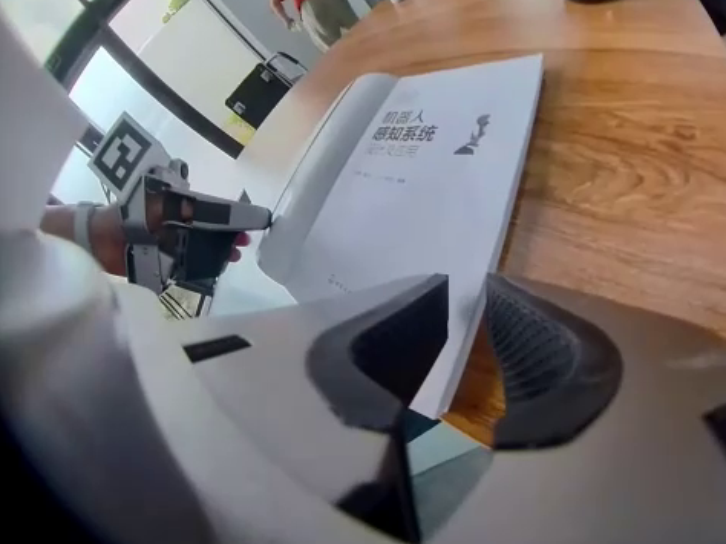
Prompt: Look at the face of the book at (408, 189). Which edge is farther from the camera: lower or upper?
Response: upper

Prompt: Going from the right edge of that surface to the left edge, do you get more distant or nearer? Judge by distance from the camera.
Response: more distant

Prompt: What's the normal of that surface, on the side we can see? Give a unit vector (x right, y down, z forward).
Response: x=-0.71, y=-0.19, z=-0.68

